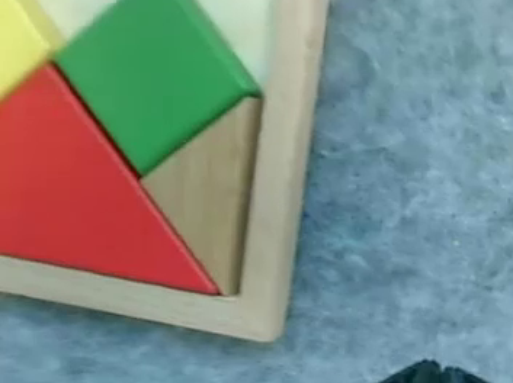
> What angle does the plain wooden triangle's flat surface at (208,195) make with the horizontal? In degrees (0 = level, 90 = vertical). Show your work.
Normal (right, down, forward): [-0.35, 0.05, -0.94]
Up: [-0.39, 0.03, -0.92]
Result: 3 degrees
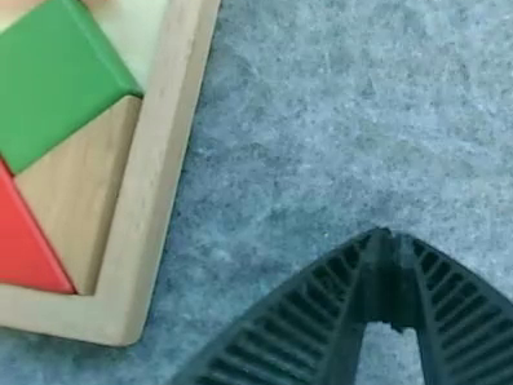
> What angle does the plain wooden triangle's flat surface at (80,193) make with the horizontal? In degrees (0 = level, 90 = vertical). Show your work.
Normal (right, down, forward): [-0.30, -0.08, -0.95]
Up: [-0.35, -0.10, -0.93]
Result: 3 degrees
